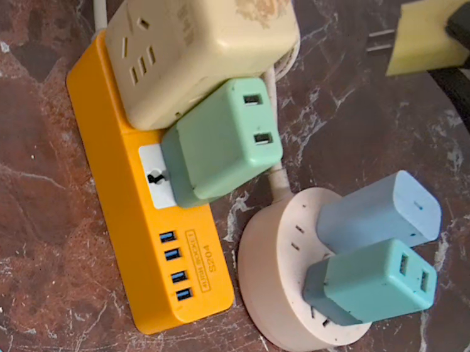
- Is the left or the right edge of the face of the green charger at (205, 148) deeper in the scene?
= left
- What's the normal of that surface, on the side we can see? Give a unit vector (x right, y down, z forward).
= (-0.60, 0.05, -0.80)
